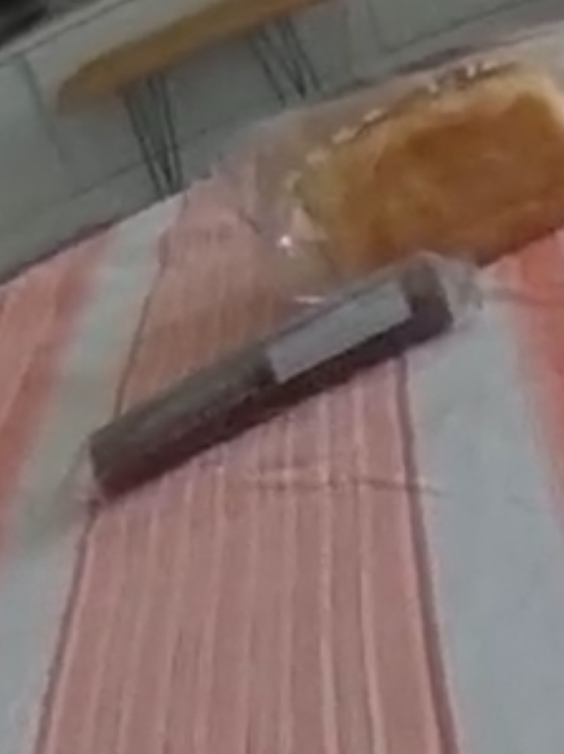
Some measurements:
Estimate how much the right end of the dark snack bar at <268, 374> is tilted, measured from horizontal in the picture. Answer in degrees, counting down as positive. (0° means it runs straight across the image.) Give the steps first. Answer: Ends: right <454, 281>; left <88, 476>
Result: -28
